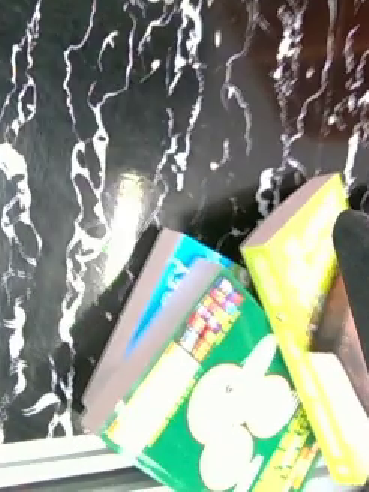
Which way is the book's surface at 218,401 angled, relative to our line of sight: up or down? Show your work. Normal (right, down, forward): x=0.57, y=0.21, z=-0.79
Result: Down
